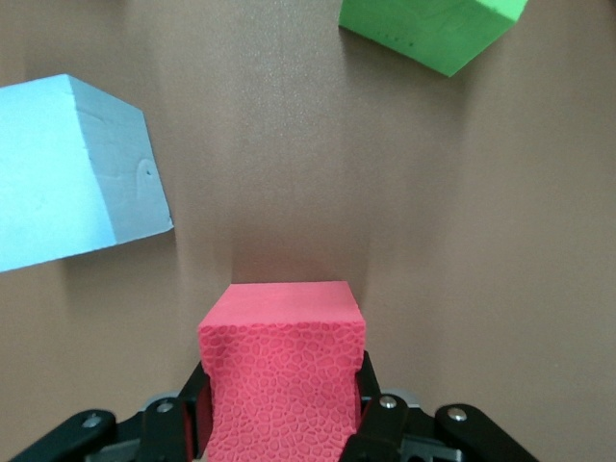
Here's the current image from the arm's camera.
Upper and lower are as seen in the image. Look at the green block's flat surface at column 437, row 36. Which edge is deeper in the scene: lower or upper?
lower

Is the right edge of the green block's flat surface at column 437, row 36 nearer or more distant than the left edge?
nearer

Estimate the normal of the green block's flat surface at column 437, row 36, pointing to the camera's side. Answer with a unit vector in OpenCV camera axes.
x=-0.40, y=0.92, z=0.04

